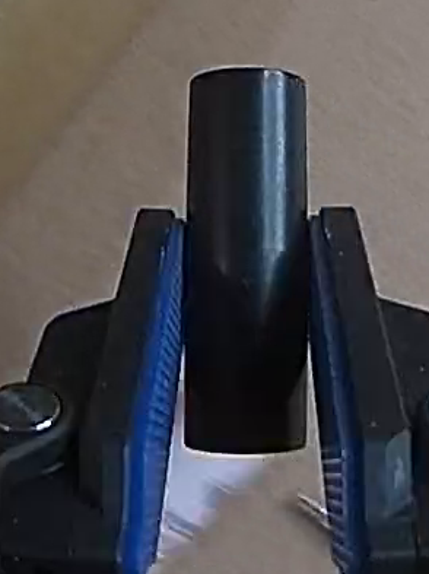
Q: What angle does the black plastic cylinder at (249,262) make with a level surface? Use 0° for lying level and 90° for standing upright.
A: 16°
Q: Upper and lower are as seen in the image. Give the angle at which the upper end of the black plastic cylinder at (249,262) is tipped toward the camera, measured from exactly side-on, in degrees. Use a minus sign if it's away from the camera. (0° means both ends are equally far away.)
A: 1
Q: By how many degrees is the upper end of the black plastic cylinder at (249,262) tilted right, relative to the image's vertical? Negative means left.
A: 2
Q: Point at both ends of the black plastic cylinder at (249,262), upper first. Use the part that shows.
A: (255,69) and (241,454)
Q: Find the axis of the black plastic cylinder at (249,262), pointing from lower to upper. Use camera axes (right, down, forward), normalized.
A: x=0.04, y=-1.00, z=-0.04
